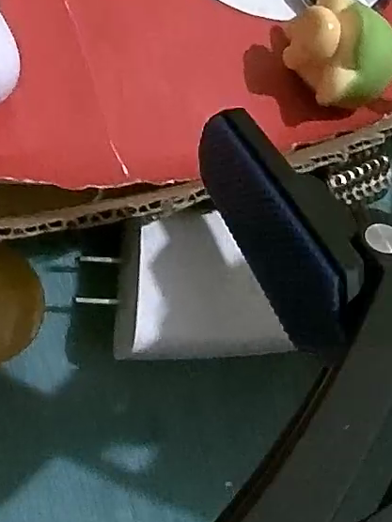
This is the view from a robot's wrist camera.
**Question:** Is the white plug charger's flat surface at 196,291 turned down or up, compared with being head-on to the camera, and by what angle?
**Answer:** 11 degrees up

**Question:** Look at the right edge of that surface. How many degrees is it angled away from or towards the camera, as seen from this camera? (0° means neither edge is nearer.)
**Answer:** 22 degrees away

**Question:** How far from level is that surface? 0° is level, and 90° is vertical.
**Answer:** 0 degrees

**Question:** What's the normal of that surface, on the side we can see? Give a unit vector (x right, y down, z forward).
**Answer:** x=0.36, y=-0.24, z=-0.90

